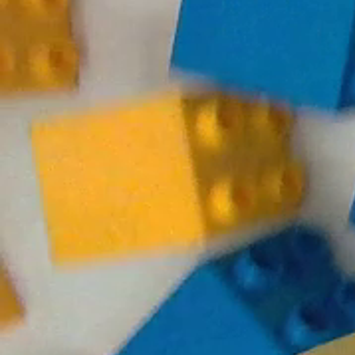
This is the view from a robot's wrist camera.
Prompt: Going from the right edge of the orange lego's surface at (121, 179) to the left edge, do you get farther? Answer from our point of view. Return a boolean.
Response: True

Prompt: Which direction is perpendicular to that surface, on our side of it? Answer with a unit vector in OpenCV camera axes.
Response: [-0.66, 0.15, -0.73]

